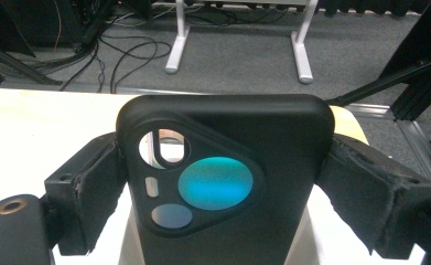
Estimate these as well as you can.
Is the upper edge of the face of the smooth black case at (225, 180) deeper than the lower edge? nope
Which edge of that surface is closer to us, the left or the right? left
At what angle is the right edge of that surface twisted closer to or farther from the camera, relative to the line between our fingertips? 1° farther
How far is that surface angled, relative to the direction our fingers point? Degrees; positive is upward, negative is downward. -7
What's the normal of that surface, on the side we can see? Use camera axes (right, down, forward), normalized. [0.08, 0.43, -0.90]
